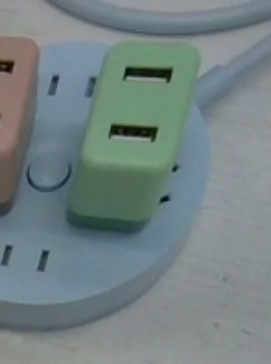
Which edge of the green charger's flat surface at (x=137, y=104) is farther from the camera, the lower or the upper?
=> upper
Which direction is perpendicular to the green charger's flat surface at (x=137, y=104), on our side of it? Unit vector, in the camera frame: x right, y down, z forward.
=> x=0.13, y=-0.46, z=-0.88
